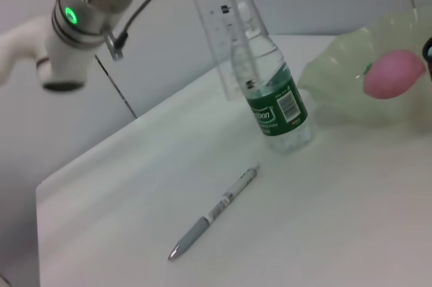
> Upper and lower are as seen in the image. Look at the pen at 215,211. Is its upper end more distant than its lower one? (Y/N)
Y
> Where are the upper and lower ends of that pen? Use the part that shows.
259,165 and 169,260
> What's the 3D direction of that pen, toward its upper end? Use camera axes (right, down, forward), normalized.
(0.66, -0.62, 0.43)
